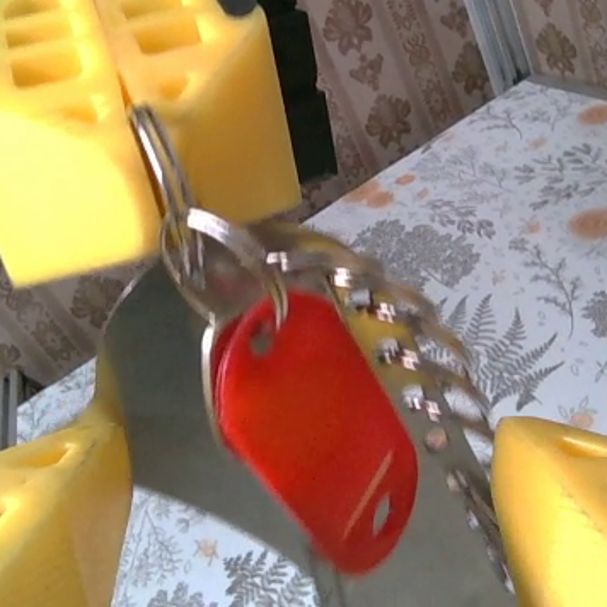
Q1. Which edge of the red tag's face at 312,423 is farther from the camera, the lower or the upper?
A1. Lower.

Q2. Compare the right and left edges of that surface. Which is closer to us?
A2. Left.

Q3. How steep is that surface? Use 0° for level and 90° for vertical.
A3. 77 deg.

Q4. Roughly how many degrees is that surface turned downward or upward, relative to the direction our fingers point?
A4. Up by 25 deg.

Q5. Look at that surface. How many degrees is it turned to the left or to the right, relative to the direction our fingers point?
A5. Right by 28 deg.

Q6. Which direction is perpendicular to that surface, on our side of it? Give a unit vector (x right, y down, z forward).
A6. x=0.44, y=0.14, z=-0.89

